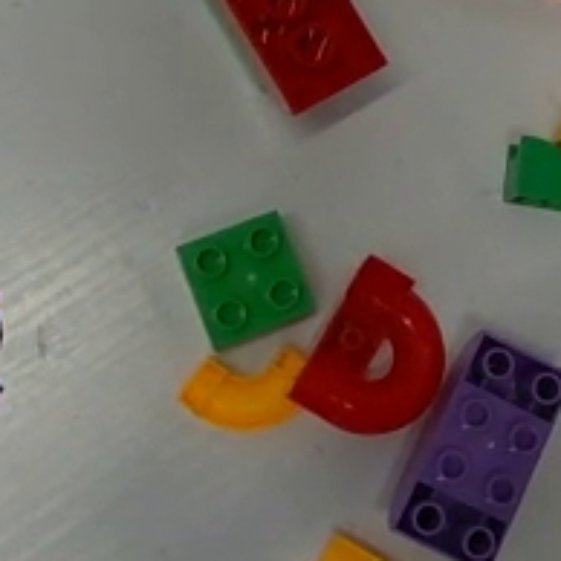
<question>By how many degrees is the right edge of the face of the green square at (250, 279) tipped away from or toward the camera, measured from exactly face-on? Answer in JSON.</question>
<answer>{"direction": "away", "degrees": 5}</answer>
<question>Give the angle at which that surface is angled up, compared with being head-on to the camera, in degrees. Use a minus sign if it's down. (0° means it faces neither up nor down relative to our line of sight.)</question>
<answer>6</answer>
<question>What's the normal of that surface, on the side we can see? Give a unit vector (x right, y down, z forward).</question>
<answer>(0.11, -0.10, -0.99)</answer>
